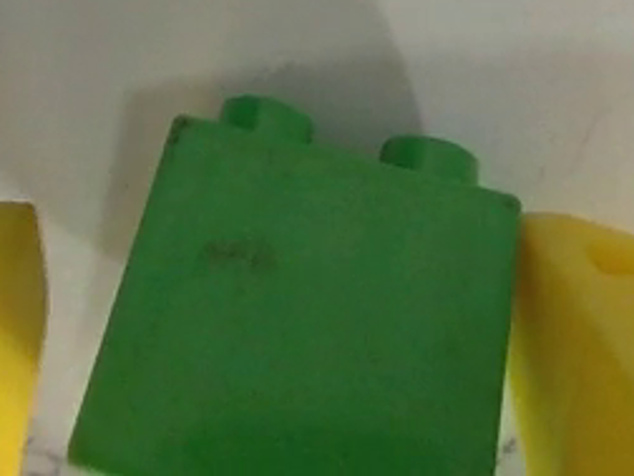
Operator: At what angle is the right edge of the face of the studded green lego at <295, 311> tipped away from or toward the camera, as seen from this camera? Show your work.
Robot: Normal (right, down, forward): x=0.02, y=-0.09, z=-1.00
Result: 0°
